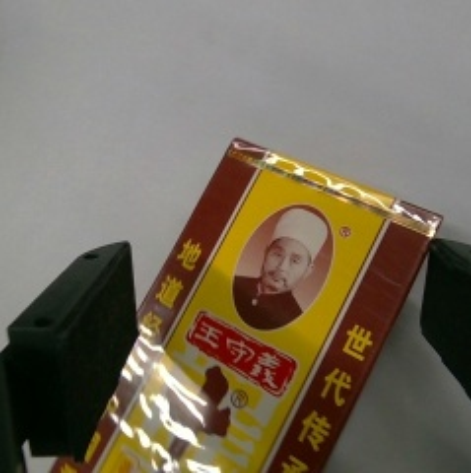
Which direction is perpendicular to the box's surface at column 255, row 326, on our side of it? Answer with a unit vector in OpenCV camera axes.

(-0.27, -0.22, -0.94)

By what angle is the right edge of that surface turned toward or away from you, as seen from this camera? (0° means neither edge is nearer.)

13 deg toward me

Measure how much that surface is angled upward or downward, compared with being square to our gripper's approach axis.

30 deg upward

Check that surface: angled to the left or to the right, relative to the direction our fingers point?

To the left

